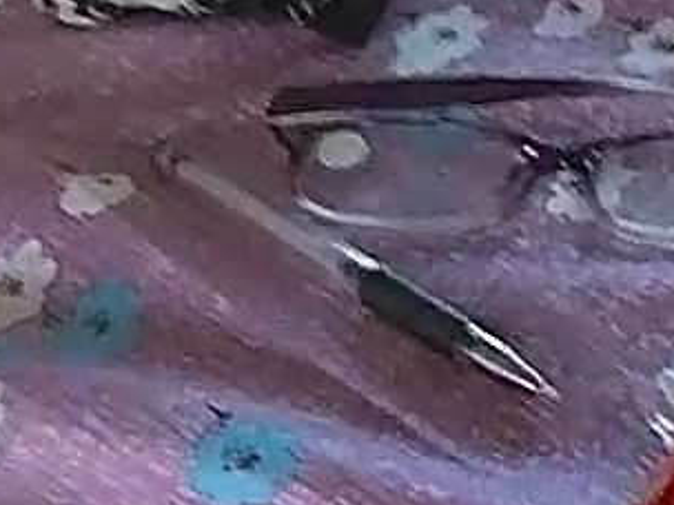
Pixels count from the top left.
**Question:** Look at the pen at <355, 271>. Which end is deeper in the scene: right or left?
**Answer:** the left end

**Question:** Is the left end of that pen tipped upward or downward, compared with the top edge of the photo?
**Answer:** upward

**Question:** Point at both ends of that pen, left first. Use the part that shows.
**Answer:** <155, 147> and <554, 396>

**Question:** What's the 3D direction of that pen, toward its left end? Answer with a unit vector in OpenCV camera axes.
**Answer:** (-0.62, -0.39, 0.68)

